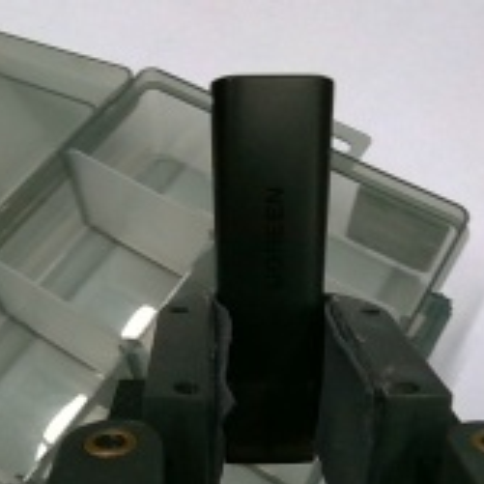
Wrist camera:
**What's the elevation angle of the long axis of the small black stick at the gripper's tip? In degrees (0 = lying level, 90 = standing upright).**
48°

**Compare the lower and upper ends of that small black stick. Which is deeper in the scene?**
lower

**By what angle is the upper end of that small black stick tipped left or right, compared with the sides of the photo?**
0°

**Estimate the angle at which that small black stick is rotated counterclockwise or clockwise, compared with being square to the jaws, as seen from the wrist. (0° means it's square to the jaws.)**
counterclockwise by 2°

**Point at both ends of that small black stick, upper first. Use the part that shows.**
column 272, row 75 and column 274, row 463

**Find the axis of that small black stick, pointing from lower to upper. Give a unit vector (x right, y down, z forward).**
[-0.03, -0.98, -0.20]

